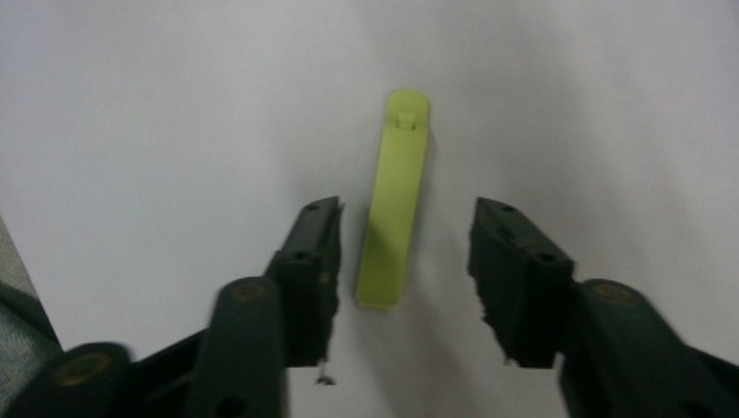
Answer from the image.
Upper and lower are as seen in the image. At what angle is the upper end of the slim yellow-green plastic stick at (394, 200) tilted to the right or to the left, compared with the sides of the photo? To the right by 9 deg.
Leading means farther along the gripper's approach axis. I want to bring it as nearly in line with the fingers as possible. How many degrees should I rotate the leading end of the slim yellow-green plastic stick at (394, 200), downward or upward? Turn it downward by 72 deg.
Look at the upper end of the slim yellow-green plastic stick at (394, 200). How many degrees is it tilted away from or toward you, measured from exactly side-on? Away from me by 2 deg.
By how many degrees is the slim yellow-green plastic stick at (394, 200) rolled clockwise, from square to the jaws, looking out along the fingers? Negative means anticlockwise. 9
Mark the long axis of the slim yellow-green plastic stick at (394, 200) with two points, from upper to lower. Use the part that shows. (412, 90) and (377, 308)
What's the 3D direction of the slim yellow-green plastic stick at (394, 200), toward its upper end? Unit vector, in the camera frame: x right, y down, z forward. (0.16, -0.99, 0.00)
